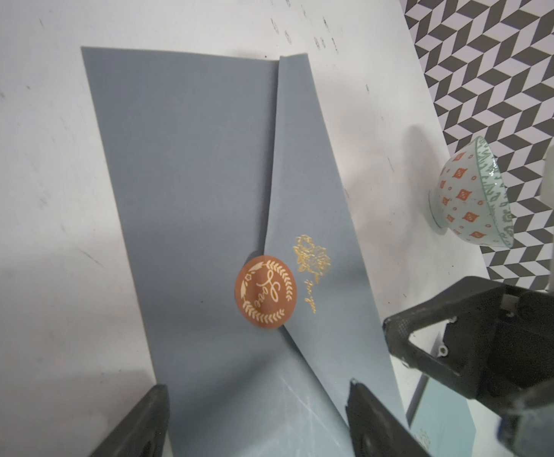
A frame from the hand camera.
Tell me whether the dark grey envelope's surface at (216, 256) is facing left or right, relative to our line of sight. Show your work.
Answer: Normal (right, down, forward): x=0.62, y=-0.23, z=-0.75
Result: right
